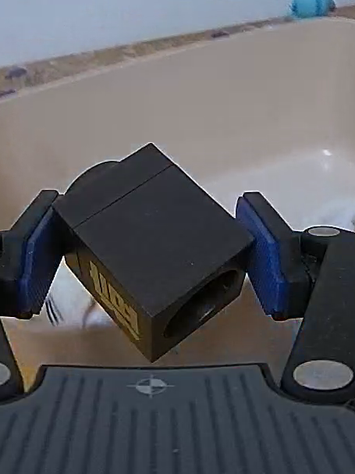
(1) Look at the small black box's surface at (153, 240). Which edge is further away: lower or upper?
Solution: The upper edge
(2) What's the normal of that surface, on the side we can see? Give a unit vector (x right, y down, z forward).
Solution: (0.00, -0.49, -0.87)
